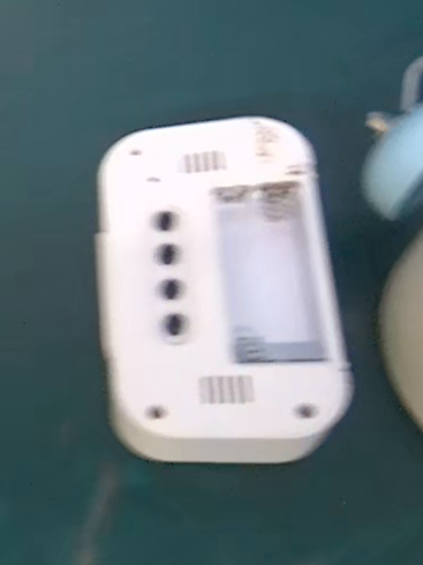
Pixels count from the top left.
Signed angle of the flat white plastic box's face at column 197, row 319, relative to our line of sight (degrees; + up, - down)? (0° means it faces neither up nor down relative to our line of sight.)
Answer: 21
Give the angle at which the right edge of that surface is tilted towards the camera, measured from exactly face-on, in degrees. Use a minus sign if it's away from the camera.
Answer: -8
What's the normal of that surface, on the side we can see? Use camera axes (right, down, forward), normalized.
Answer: x=0.15, y=-0.40, z=-0.91
